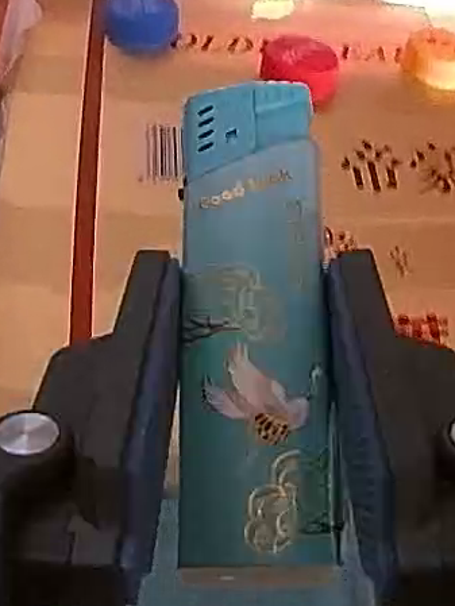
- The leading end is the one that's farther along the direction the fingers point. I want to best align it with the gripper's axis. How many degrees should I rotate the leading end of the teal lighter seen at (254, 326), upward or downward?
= turn it downward by 36 deg
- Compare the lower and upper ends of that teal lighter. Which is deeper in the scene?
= the upper end
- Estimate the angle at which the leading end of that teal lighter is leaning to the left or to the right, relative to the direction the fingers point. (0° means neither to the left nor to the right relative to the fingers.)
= 0 deg
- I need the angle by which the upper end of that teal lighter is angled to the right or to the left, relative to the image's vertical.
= 0 deg
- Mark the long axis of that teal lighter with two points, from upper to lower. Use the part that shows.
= (252, 80) and (256, 570)
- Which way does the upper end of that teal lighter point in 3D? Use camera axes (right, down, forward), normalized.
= x=0.01, y=-0.93, z=0.37
